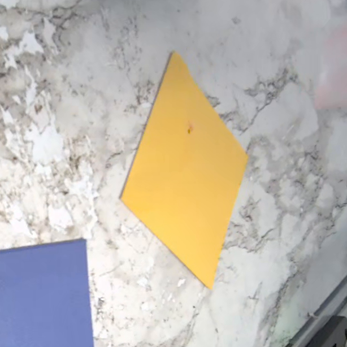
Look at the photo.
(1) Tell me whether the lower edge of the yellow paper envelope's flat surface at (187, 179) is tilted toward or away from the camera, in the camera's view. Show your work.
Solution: Normal (right, down, forward): [0.84, -0.17, -0.52]
Result: Toward.
